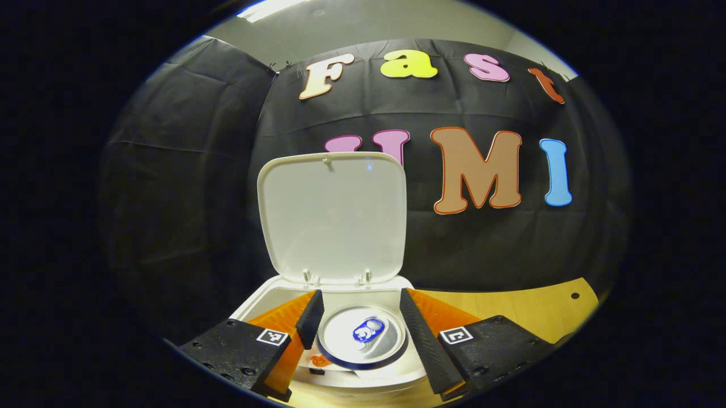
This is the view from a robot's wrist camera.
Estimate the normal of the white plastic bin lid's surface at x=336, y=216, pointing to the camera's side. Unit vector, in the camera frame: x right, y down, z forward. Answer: (0.03, 0.19, -0.98)
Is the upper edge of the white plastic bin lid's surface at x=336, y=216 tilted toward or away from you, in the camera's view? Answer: Toward.
